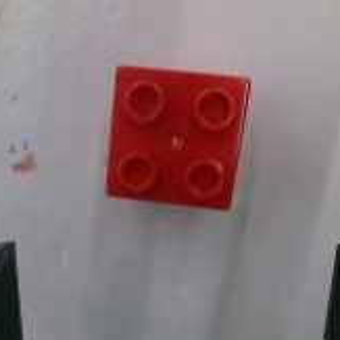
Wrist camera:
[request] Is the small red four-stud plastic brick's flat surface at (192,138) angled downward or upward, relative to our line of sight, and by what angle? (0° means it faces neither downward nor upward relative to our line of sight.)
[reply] 4 degrees down
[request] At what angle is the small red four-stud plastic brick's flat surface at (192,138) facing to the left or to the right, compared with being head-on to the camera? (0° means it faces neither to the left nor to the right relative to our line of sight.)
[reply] 4 degrees right
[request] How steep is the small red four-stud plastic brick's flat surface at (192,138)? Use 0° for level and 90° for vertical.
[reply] 4 degrees
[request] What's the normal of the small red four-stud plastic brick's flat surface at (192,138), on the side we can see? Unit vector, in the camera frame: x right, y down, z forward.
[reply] x=0.02, y=0.13, z=-0.99
